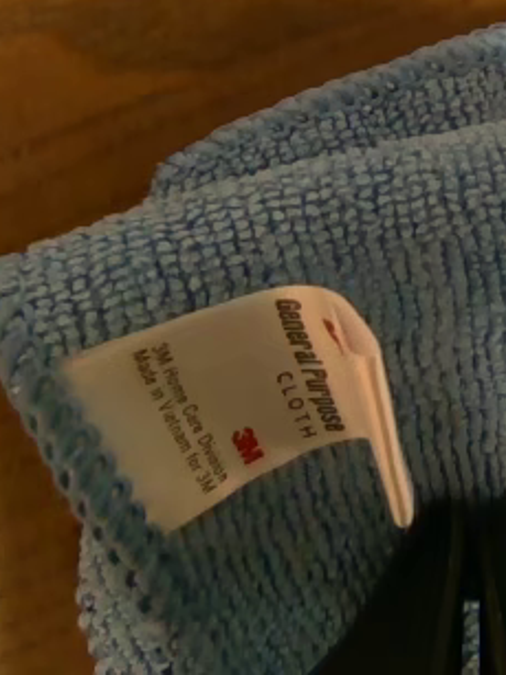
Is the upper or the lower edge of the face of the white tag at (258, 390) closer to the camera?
The upper edge.
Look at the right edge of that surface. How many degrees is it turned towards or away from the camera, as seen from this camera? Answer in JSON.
{"direction": "towards", "degrees": 4}
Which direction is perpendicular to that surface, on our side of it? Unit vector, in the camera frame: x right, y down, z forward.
[-0.08, 0.38, -0.92]
